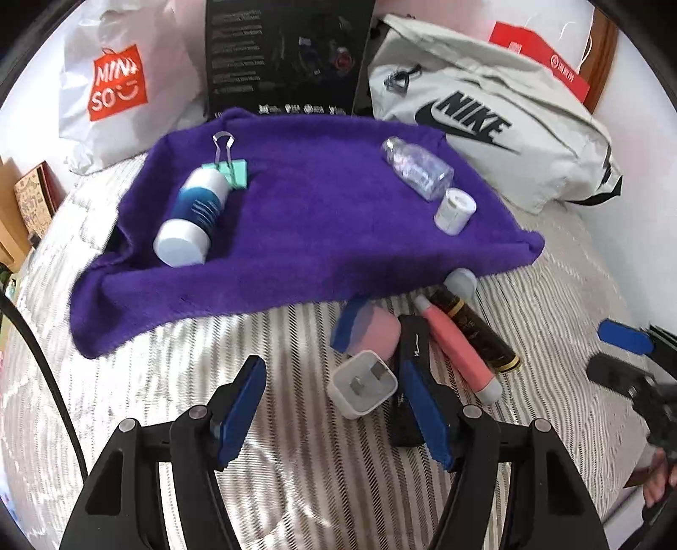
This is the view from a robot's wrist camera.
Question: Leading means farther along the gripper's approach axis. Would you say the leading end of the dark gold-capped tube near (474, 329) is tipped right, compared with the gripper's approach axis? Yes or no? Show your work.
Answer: Ends: upper (434, 287); lower (512, 373)
Axis, lower to upper (right, down, forward): (-0.68, -0.68, 0.29)
Fingers: (-0.02, -0.20, 0.98)
Result: No

